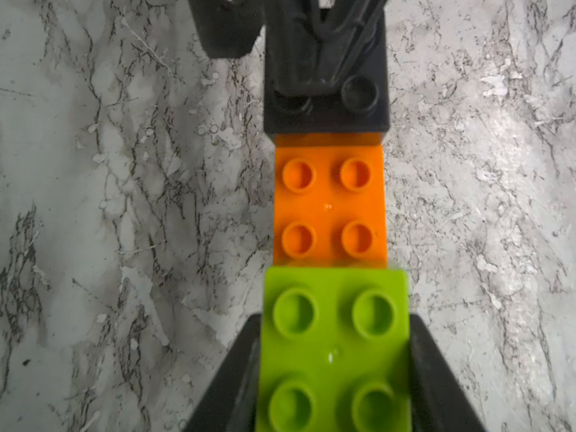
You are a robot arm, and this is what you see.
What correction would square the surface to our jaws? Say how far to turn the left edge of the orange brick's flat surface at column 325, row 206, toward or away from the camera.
0°

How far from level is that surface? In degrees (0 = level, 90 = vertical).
2°

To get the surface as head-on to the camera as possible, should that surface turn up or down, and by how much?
turn it down by 1°

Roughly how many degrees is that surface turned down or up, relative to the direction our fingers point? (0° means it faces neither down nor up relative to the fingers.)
up by 40°

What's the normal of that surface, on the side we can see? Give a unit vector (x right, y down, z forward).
x=-0.11, y=0.01, z=-0.99

